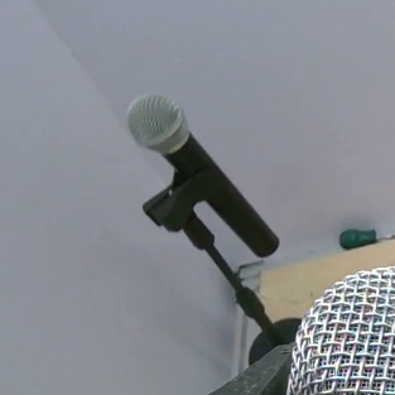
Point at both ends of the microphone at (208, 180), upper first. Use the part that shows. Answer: (136, 98) and (273, 253)
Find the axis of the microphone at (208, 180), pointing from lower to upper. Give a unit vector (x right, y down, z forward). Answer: x=-0.53, y=-0.59, z=-0.61
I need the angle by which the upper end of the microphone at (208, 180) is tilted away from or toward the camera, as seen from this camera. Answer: 38 degrees toward
